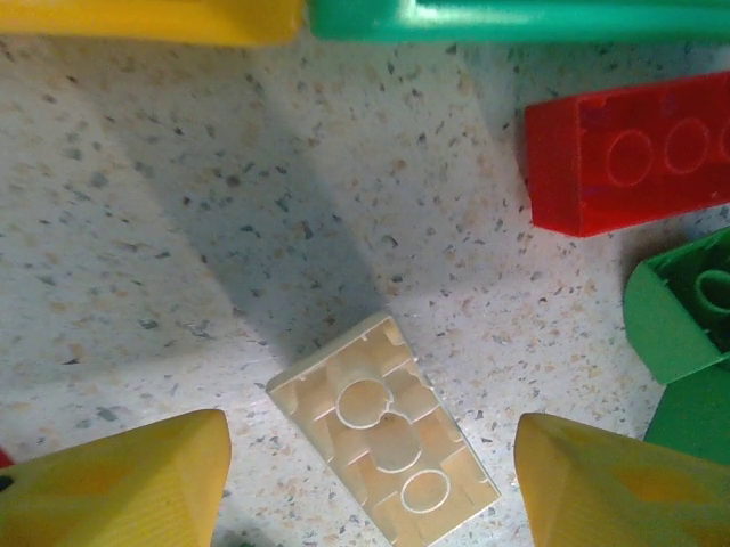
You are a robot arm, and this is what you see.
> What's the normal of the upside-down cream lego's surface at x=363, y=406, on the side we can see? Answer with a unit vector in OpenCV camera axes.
[0.33, 0.19, -0.93]
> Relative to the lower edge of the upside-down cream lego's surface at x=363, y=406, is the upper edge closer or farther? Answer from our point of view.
closer
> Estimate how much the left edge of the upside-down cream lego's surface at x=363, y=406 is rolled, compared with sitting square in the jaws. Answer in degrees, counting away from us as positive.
-20
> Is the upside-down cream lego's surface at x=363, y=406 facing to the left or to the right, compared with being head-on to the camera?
right
